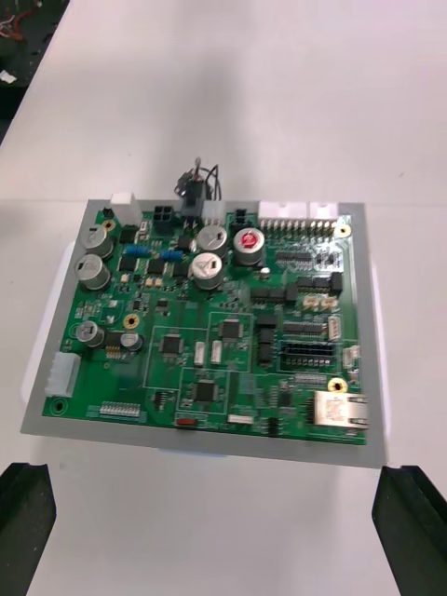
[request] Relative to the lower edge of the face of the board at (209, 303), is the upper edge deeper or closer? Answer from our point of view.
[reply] deeper
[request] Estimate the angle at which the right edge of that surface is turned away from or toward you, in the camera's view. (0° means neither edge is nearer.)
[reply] 8° toward me
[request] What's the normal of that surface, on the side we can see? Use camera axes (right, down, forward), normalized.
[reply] x=-0.09, y=-0.42, z=-0.90
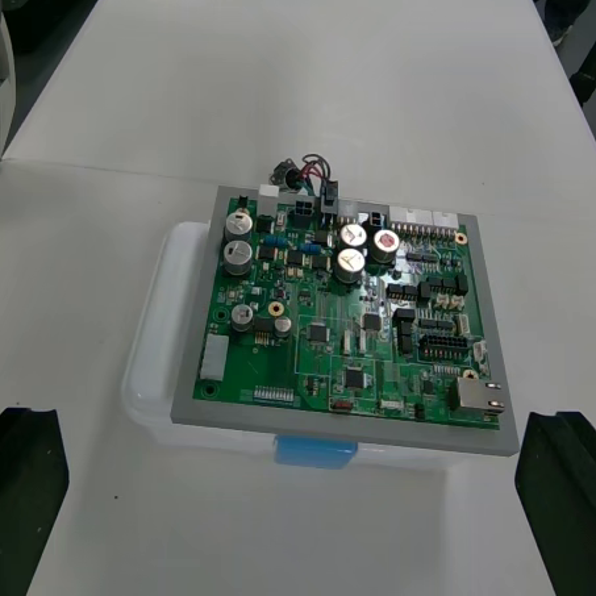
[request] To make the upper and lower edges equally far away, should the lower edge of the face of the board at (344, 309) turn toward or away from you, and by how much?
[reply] turn it 26° away from me
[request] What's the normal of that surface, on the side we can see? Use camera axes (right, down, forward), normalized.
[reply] x=0.10, y=-0.45, z=-0.89
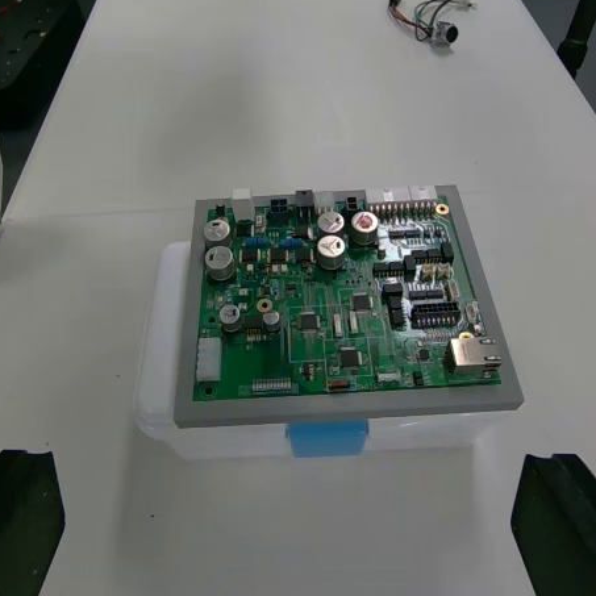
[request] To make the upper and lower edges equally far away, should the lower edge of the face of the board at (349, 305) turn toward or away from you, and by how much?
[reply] turn it 29° away from me
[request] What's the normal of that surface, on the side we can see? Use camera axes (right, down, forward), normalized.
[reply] x=-0.05, y=-0.50, z=-0.87
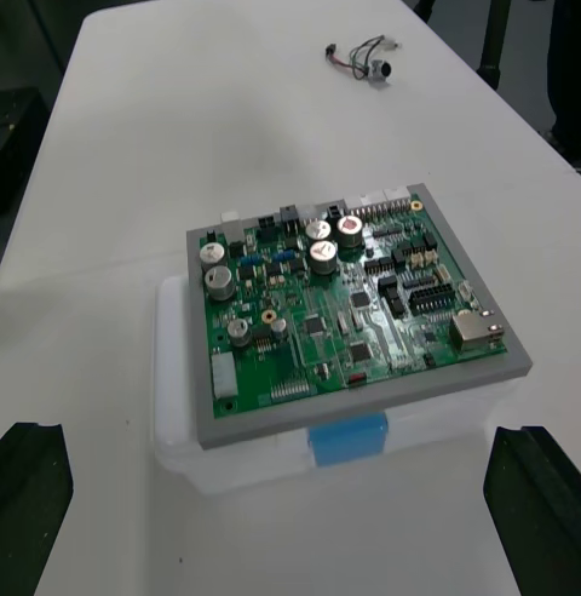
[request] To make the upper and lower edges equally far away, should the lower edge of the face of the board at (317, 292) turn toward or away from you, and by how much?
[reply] turn it 35° away from me
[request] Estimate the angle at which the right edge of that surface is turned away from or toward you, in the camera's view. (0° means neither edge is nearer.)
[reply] 3° toward me
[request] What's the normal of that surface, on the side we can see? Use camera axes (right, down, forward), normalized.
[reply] x=-0.09, y=-0.56, z=-0.82
